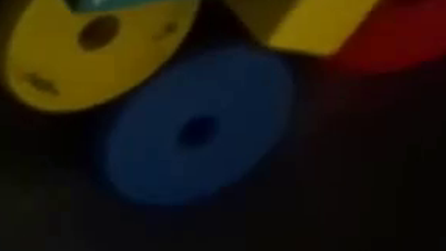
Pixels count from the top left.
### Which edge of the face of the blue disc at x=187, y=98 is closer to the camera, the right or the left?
The left edge.

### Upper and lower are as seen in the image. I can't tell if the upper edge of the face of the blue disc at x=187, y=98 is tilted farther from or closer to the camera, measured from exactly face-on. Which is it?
Closer to the camera.

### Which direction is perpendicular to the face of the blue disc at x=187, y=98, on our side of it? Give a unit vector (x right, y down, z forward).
[0.39, 0.61, -0.69]

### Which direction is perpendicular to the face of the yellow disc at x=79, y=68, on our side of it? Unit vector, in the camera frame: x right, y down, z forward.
[0.39, 0.72, -0.57]

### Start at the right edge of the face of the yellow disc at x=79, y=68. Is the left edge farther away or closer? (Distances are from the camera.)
Closer.

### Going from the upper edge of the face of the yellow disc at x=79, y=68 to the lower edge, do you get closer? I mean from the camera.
No.

